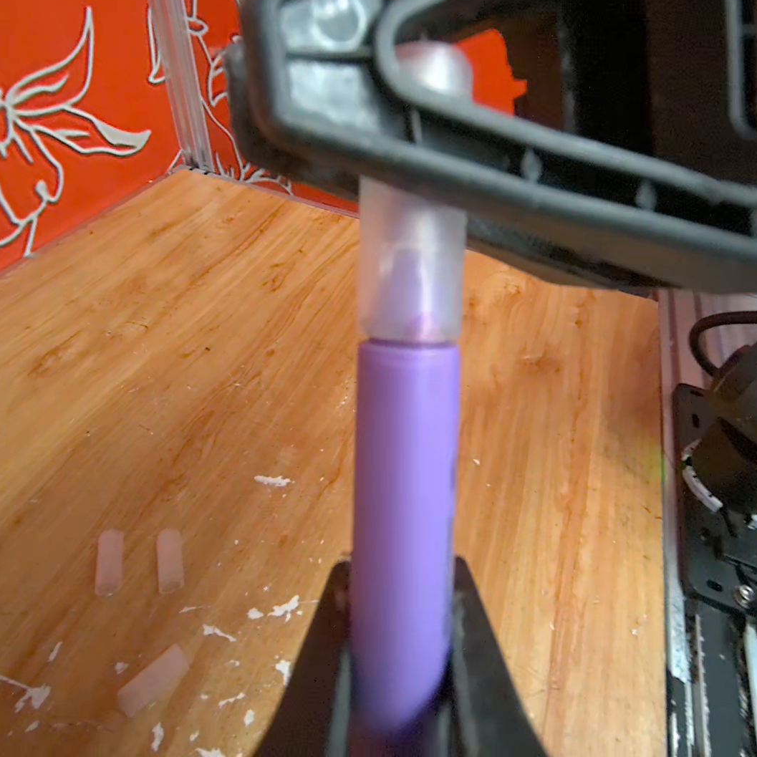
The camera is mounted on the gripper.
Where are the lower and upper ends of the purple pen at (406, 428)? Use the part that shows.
(400, 739) and (412, 179)
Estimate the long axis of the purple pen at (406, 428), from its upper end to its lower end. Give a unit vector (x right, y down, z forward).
x=-0.02, y=0.99, z=0.15
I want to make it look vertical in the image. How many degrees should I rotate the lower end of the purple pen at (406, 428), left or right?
Turn it right by 1 degree
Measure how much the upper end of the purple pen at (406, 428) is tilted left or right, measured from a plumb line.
Left by 7 degrees
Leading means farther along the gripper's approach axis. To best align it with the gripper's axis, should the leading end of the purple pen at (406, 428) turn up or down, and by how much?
Turn it down by 65 degrees
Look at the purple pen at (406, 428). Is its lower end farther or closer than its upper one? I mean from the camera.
Farther
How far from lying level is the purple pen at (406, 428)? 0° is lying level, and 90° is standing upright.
51 degrees
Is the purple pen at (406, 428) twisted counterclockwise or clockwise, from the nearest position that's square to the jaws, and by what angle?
Clockwise by 2 degrees
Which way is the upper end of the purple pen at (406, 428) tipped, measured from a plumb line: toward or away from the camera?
Away
